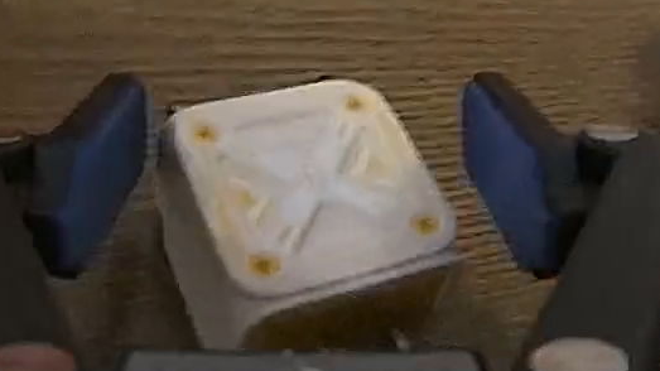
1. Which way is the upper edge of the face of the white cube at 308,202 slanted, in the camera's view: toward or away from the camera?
away
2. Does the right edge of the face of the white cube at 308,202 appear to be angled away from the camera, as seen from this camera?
yes
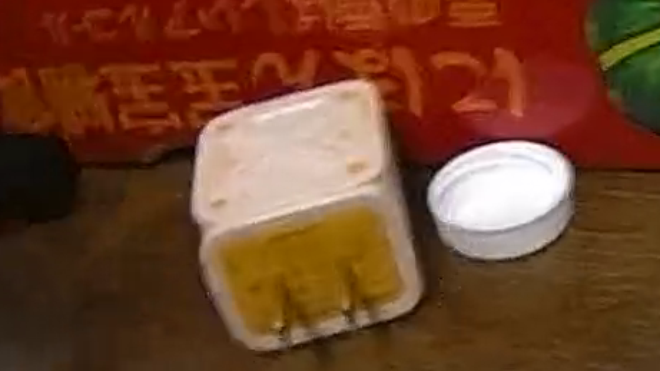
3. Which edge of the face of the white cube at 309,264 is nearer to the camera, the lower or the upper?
upper
